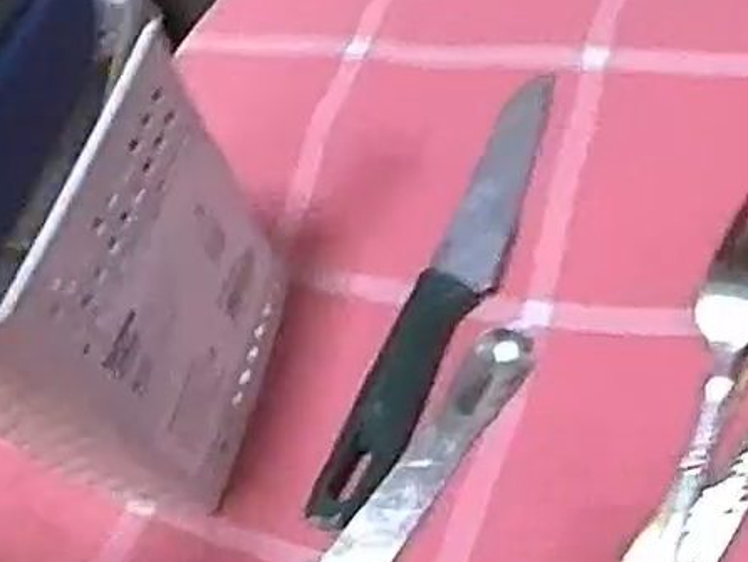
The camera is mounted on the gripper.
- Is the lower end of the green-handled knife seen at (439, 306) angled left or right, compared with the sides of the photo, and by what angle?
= Left by 26°.
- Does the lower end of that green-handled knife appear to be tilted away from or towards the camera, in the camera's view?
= Towards.
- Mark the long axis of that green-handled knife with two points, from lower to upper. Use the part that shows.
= (324, 526) and (546, 76)
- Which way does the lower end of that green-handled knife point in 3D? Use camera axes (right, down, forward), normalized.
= x=-0.43, y=0.85, z=-0.31
